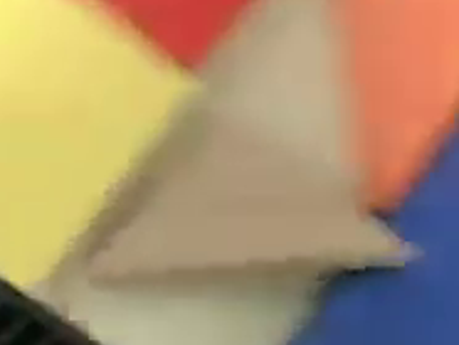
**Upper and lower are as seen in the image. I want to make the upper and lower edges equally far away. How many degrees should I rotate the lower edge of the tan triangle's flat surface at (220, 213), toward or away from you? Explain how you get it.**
Normal (right, down, forward): x=0.23, y=-0.06, z=-0.97
Result: Turn it 1 degree away from me.

